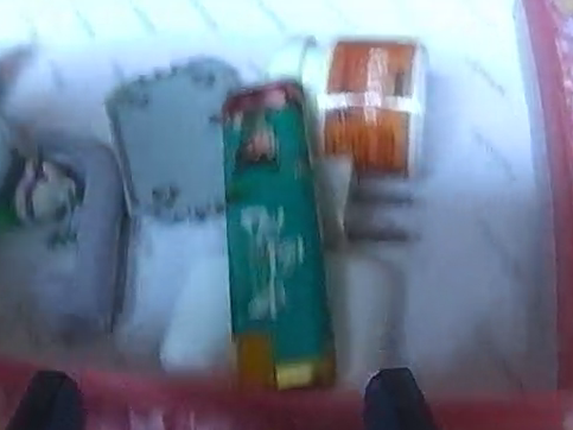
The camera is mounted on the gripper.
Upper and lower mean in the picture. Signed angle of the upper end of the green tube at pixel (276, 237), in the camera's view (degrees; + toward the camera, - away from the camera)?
-25

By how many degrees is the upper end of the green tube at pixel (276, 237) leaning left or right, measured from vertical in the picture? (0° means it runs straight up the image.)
5° left

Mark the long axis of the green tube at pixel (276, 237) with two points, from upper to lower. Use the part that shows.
(262, 82) and (288, 391)

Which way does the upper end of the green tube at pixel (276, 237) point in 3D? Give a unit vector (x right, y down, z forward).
x=-0.08, y=-0.90, z=0.43

